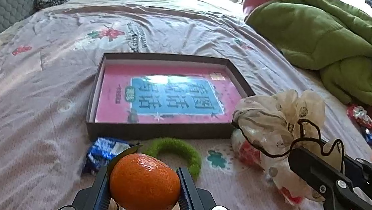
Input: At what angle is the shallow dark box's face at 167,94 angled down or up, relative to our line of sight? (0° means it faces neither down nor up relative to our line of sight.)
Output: 53 degrees up
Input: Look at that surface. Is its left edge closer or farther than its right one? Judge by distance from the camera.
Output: Closer
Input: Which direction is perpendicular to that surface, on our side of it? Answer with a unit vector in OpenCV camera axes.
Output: (0.18, -0.76, -0.62)
